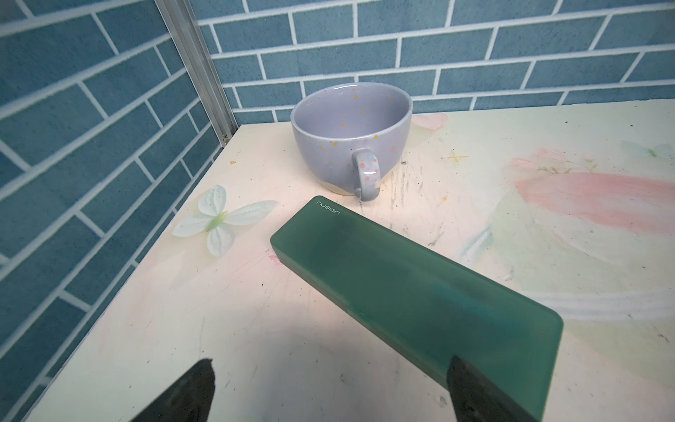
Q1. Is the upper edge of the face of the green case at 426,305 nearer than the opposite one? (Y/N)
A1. N

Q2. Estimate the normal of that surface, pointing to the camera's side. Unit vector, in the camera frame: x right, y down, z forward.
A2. [-0.10, -0.68, -0.72]

